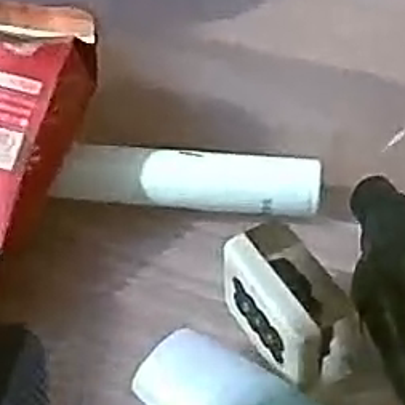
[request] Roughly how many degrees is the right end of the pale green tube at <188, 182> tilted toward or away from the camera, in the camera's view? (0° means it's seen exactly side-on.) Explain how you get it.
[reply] Ends: right <323, 191>; left <53, 171>
Axis, left to right (right, down, forward): (0.99, 0.07, -0.11)
Result: toward by 7 degrees
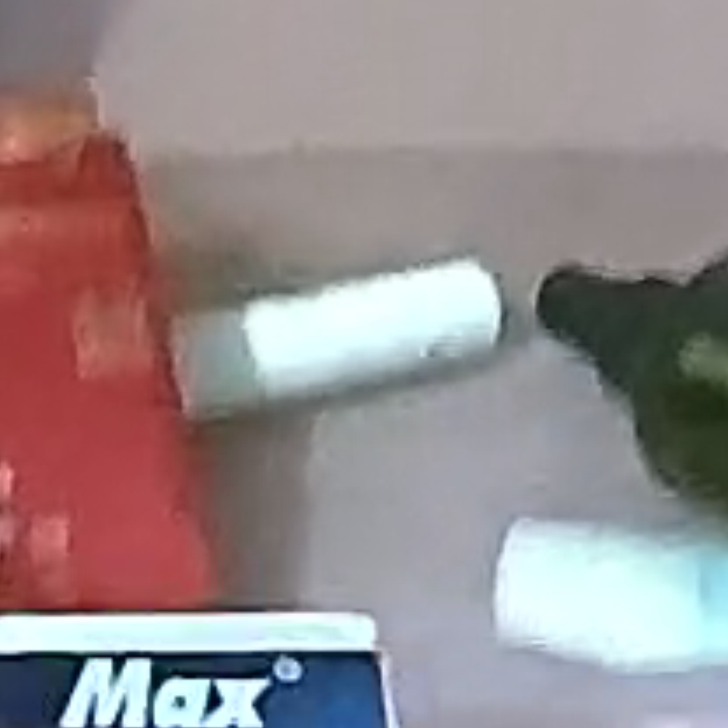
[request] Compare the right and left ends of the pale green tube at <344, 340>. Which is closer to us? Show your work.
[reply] Ends: right <513, 305>; left <176, 375>
Axis, left to right (right, down, forward): (0.85, -0.18, 0.50)
Result: left
